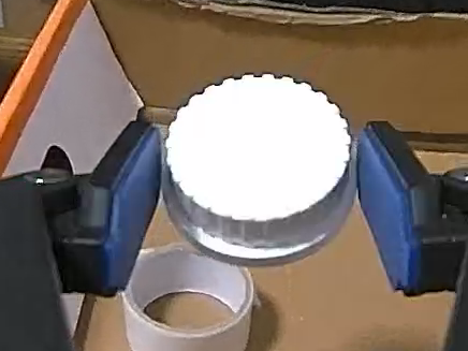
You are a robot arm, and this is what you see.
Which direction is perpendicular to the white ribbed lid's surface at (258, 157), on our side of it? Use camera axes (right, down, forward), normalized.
(0.01, -0.66, -0.75)
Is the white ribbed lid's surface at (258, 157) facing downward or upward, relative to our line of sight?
upward
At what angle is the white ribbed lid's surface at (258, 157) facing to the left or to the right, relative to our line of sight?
2 degrees to the right
